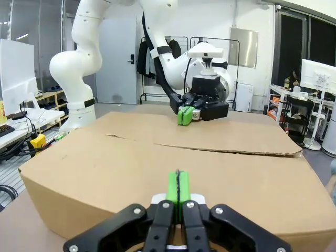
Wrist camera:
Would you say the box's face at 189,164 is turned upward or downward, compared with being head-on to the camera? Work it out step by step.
Normal (right, down, forward): (0.02, -0.93, -0.37)
Result: Upward.
